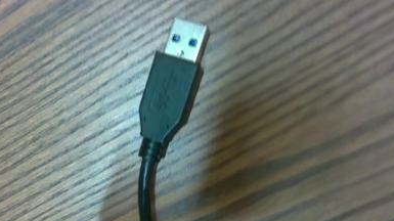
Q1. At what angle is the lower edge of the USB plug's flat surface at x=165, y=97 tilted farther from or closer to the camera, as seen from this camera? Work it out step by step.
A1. Normal (right, down, forward): (-0.11, -0.04, -0.99)
Result: 4° closer to the camera

